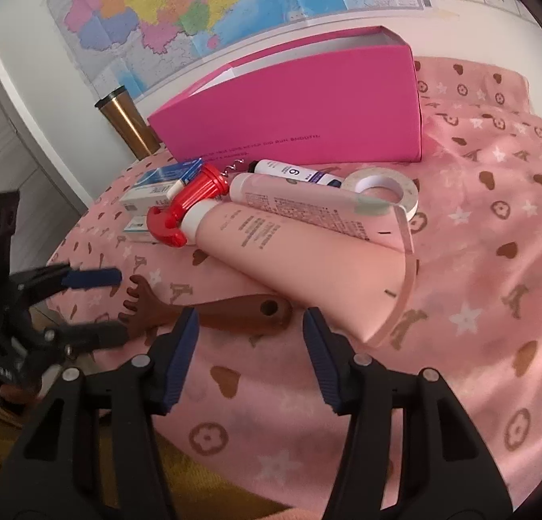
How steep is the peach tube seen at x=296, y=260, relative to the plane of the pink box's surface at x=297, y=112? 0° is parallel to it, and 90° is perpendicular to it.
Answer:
14°
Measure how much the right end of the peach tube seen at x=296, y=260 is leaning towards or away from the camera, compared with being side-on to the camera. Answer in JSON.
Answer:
{"direction": "towards", "degrees": 25}
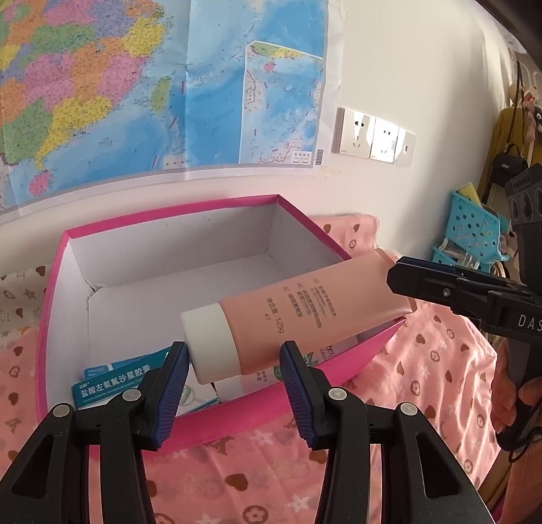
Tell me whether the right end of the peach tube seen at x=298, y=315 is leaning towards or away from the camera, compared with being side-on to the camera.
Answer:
Away
